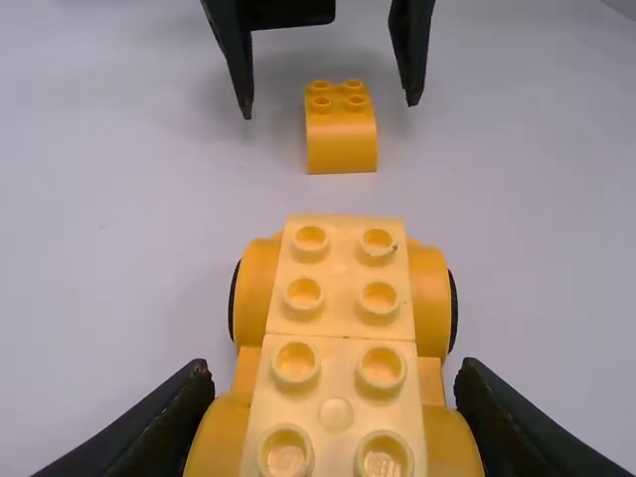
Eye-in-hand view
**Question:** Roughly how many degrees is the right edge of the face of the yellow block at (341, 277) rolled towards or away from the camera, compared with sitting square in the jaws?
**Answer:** 0°

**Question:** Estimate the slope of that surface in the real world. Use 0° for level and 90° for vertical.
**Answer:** 2°

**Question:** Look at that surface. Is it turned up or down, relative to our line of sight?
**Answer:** up

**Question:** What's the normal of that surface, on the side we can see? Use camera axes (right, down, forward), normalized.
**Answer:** (-0.02, -0.66, -0.76)

